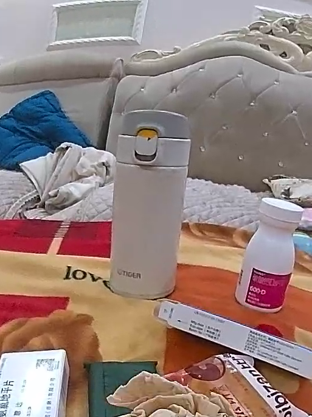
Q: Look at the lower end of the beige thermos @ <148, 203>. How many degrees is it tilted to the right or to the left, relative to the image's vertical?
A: 4 deg left
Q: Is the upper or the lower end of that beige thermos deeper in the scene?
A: lower
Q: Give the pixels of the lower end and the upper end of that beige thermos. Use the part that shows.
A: <142, 298> and <156, 110>
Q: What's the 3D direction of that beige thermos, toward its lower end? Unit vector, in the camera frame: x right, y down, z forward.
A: [-0.07, 0.96, 0.28]
